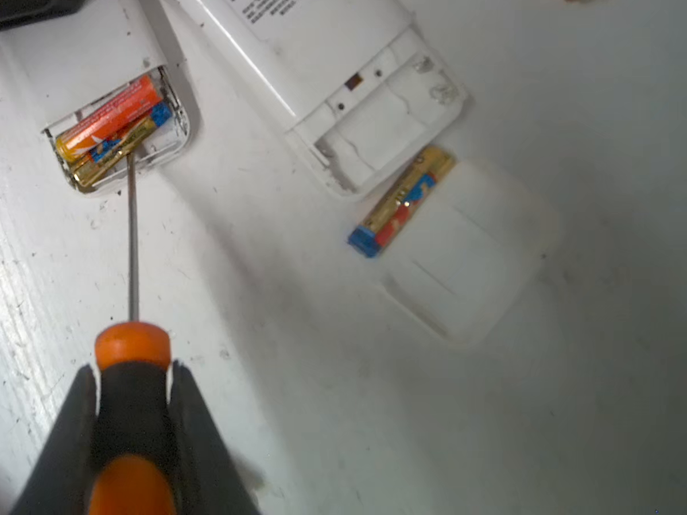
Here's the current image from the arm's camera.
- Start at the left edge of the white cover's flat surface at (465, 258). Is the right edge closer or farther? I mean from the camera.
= Farther
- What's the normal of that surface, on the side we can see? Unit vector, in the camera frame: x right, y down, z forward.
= [0.28, 0.16, -0.95]
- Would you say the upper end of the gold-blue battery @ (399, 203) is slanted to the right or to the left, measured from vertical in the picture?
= Right
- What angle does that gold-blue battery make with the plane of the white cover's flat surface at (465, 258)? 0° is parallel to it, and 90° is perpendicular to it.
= 1 deg
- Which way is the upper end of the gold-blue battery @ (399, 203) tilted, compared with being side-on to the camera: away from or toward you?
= Away
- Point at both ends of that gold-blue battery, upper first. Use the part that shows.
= (443, 150) and (359, 252)
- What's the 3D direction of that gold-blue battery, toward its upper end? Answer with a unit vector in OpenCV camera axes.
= [0.63, -0.78, 0.08]
